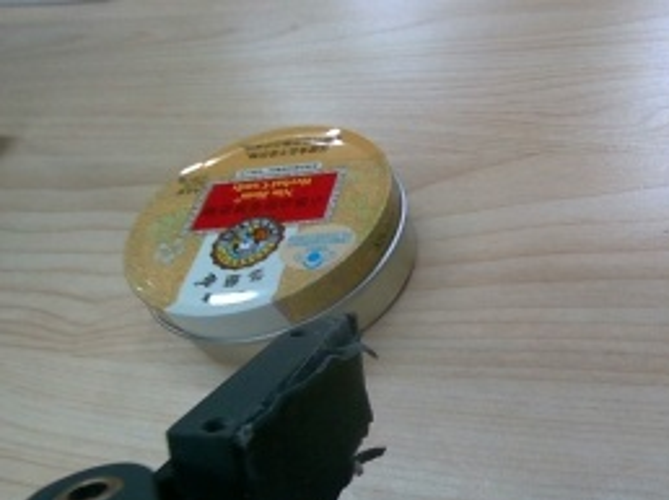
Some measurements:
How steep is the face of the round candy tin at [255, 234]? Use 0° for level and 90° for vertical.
1 degree.
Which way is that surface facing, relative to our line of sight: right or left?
Left.
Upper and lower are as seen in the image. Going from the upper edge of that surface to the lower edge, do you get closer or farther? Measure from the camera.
Closer.
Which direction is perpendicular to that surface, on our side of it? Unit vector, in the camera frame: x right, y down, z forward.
[-0.37, -0.67, -0.65]
